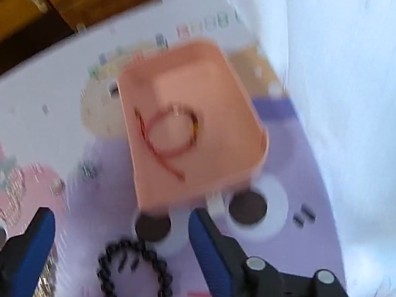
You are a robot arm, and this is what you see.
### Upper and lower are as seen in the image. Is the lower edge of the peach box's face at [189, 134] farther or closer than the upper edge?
Closer.

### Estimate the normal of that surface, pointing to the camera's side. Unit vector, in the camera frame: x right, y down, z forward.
(-0.14, -0.37, -0.92)

